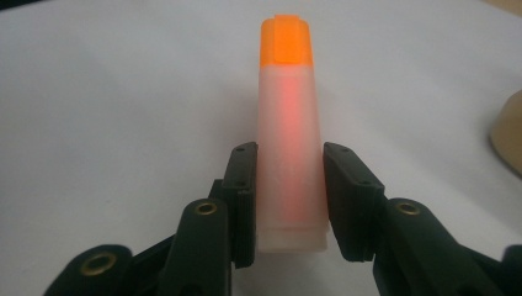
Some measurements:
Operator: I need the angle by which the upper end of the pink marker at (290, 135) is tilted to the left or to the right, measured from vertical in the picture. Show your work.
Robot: Ends: upper (288, 14); lower (291, 251)
Result: 1 degree left
